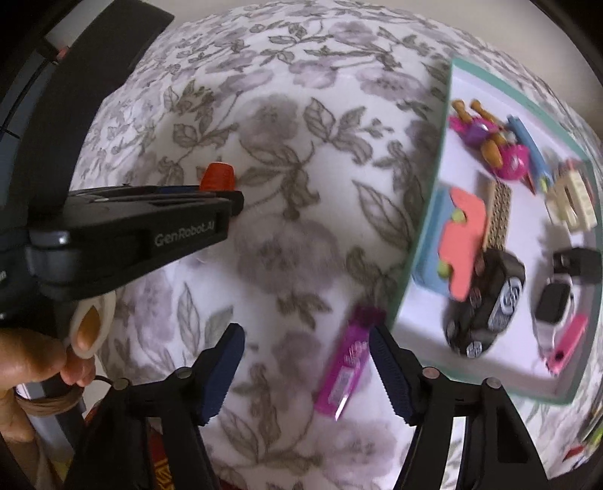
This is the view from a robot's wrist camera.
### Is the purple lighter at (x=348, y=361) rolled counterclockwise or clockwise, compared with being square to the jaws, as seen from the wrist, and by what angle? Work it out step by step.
Ends: upper (x=368, y=304); lower (x=325, y=416)
Axis, lower to upper (right, down, forward): (0.32, -0.93, 0.17)
Fingers: (0.02, -0.17, 0.99)
Result: CW by 20°

